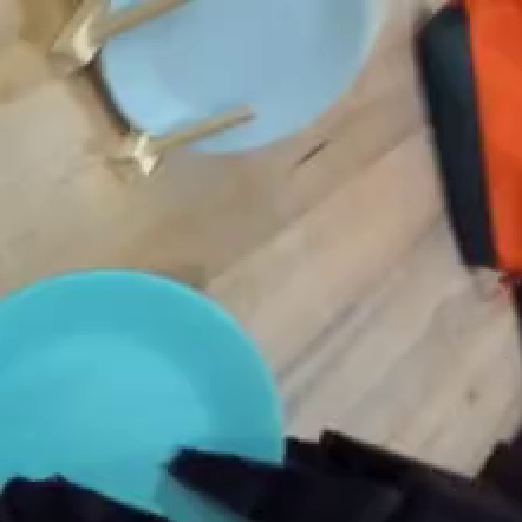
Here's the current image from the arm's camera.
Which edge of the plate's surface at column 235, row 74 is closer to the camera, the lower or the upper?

the upper edge

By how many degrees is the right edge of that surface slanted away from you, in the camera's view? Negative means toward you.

-7

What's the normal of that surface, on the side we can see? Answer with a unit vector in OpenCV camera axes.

x=-0.10, y=0.58, z=-0.81

